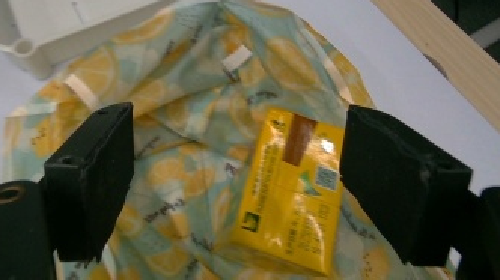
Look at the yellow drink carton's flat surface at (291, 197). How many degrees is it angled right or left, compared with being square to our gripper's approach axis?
Right by 3 degrees.
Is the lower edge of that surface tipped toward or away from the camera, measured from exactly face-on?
Toward.
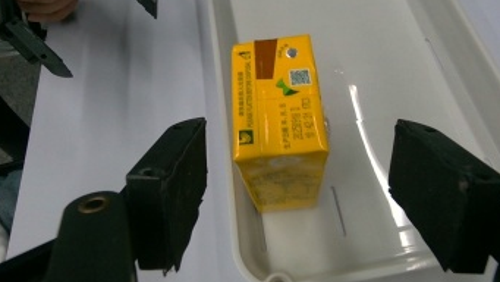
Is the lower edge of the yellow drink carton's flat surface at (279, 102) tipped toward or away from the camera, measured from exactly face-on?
Toward.
